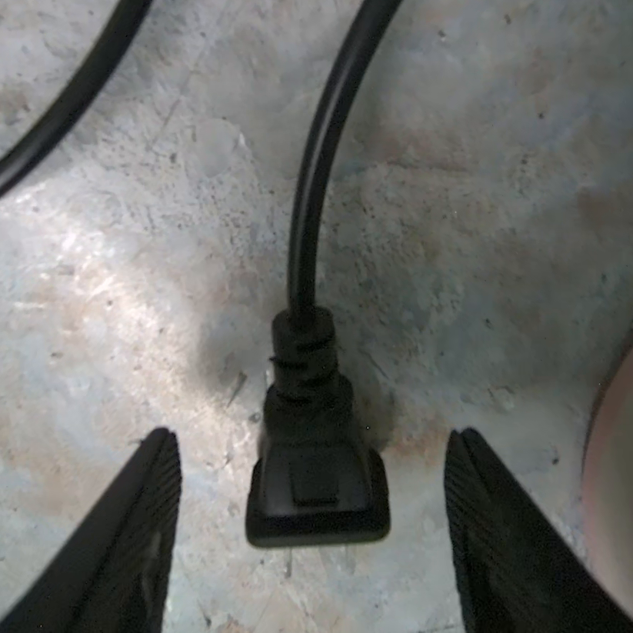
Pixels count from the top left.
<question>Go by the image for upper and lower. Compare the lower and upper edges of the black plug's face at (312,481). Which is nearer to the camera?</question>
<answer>The upper edge.</answer>
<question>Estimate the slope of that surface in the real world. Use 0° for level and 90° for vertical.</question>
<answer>15 degrees.</answer>
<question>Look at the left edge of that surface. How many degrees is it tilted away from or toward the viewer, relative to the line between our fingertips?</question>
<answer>Away from the viewer by 1 degree.</answer>
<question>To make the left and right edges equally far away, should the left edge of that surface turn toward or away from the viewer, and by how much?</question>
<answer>Turn it toward the viewer by 1 degree.</answer>
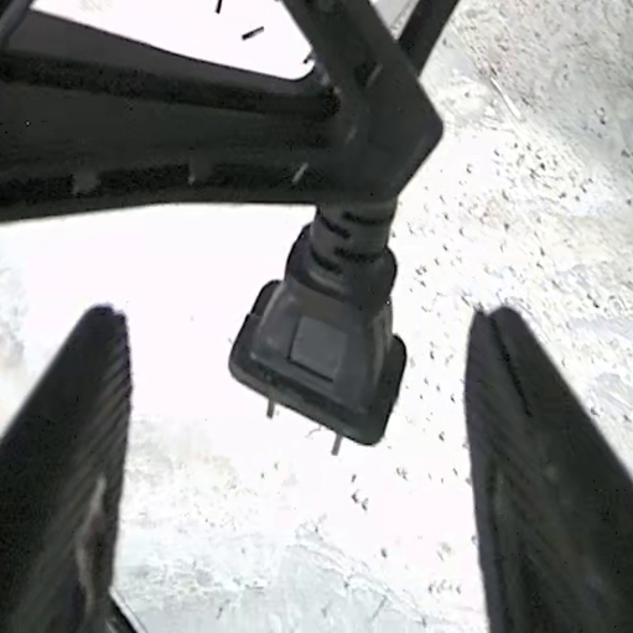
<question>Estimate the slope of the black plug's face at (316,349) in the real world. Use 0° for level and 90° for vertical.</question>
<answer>19 degrees.</answer>
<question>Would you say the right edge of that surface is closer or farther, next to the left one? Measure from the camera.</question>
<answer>Closer.</answer>
